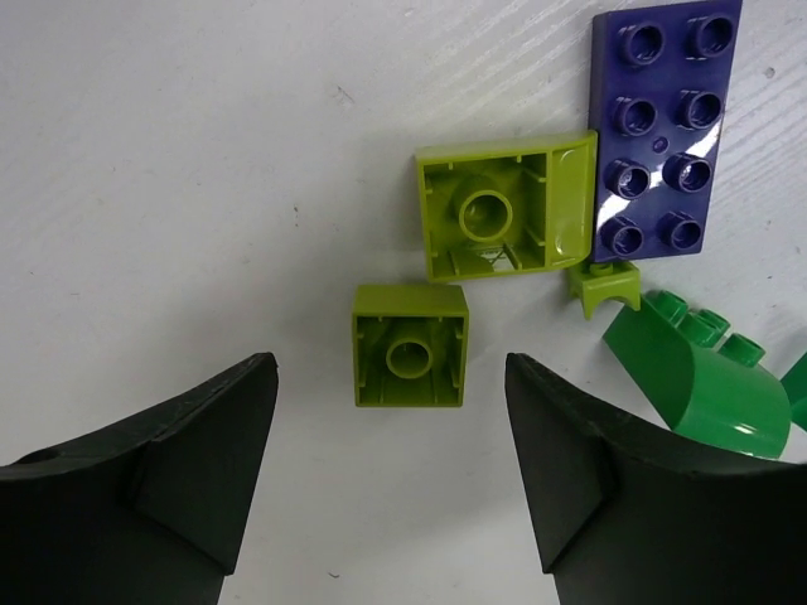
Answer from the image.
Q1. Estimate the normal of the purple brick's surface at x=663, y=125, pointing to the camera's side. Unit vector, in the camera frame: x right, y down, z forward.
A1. x=-0.02, y=0.41, z=-0.91

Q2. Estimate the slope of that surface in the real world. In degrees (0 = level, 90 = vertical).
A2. 2°

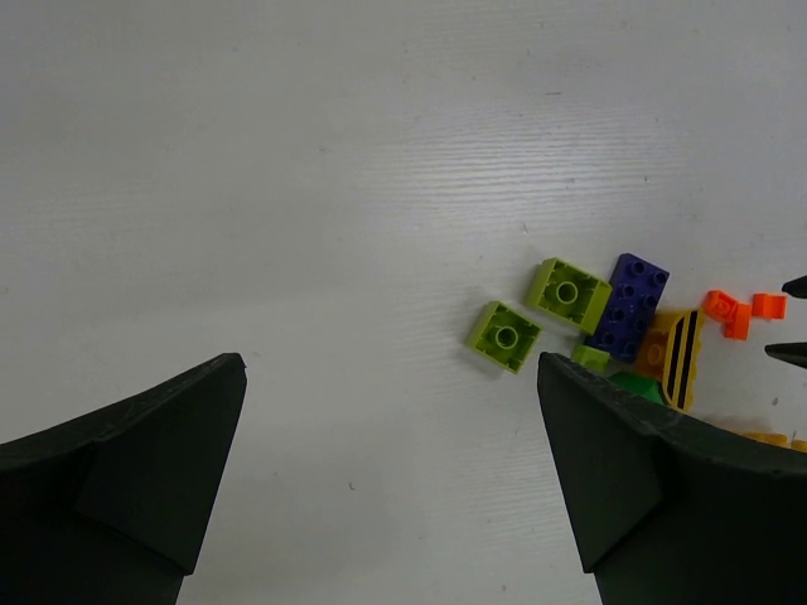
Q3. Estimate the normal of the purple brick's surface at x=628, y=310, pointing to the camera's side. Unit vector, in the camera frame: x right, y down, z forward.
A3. x=0.11, y=-0.03, z=-0.99

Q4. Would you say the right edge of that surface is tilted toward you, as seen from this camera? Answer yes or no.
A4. No

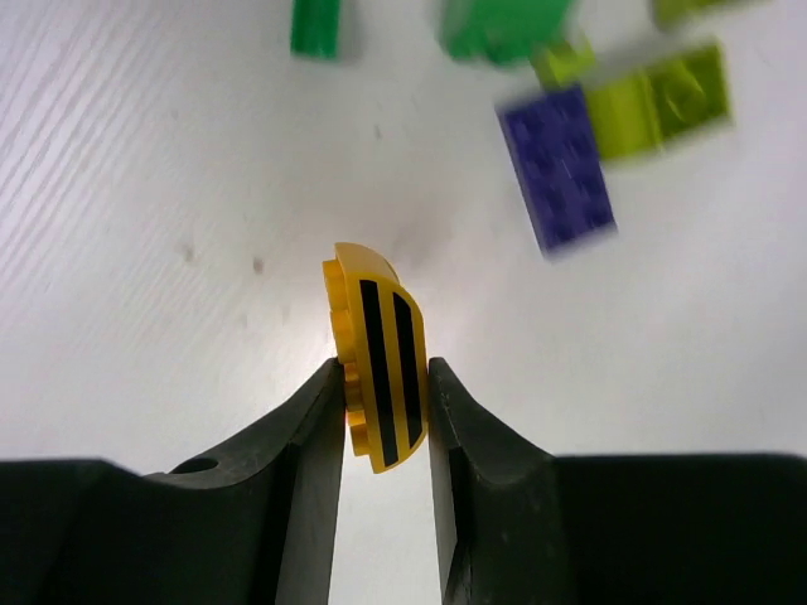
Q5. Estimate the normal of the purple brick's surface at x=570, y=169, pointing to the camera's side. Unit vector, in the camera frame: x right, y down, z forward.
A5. x=0.11, y=0.33, z=-0.94

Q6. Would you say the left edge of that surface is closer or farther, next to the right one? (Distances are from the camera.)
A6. Closer

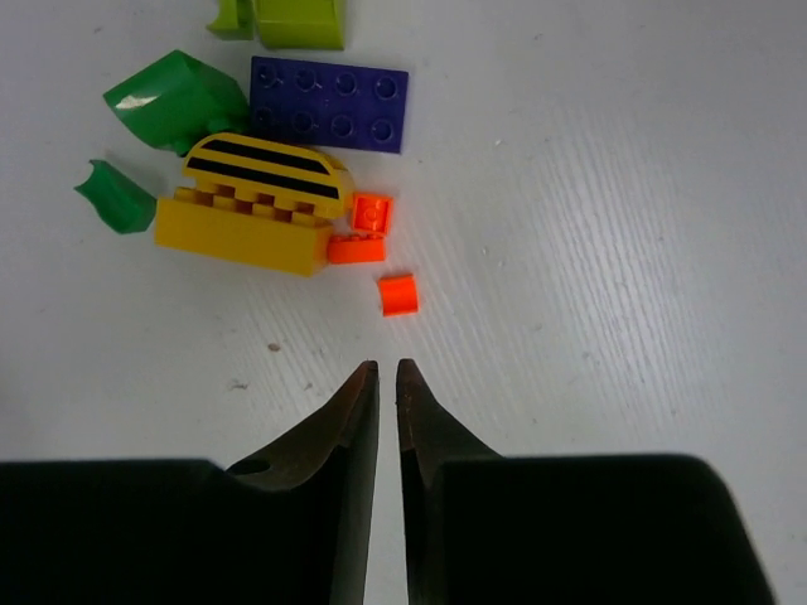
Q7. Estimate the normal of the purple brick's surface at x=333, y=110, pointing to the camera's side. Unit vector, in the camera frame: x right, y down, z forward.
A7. x=-0.05, y=0.25, z=-0.97

